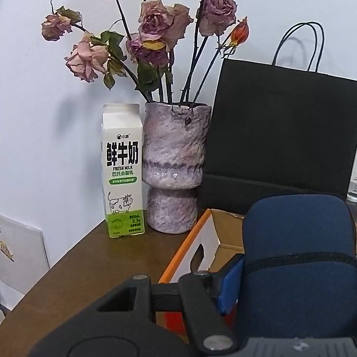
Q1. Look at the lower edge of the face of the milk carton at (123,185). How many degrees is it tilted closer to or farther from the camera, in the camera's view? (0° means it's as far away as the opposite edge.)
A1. farther by 18 degrees

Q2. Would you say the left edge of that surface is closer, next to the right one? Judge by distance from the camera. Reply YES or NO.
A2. YES

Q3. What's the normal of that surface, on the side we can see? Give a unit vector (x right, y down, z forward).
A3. [0.33, 0.28, -0.90]

